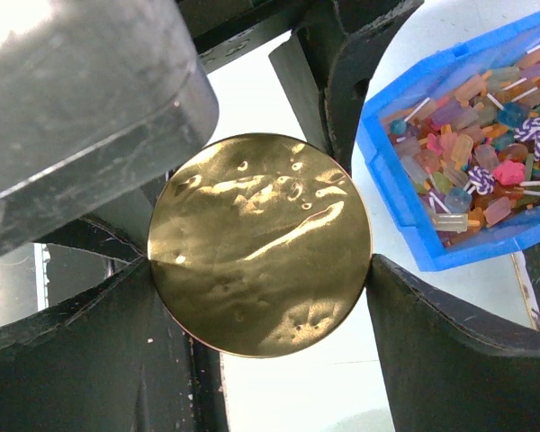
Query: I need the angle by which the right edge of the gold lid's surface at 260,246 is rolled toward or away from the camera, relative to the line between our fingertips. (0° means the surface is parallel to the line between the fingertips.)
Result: 3 degrees toward the camera
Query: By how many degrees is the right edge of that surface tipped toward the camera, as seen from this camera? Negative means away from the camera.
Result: 4
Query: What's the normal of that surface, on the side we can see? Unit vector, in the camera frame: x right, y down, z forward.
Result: x=-0.04, y=-0.09, z=-1.00
